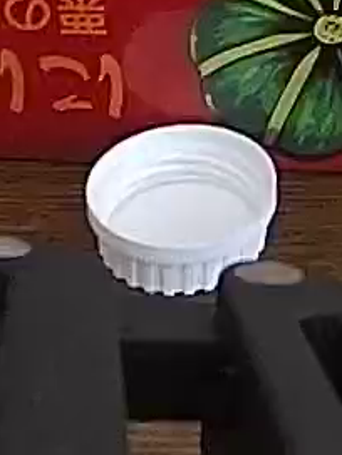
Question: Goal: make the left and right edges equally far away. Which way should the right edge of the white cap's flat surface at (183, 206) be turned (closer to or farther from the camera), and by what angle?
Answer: turn it 1 deg farther from the camera

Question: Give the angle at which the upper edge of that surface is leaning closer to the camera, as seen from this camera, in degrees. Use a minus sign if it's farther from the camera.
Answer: -46

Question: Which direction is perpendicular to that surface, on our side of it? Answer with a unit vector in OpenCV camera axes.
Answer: (-0.01, -0.70, -0.71)

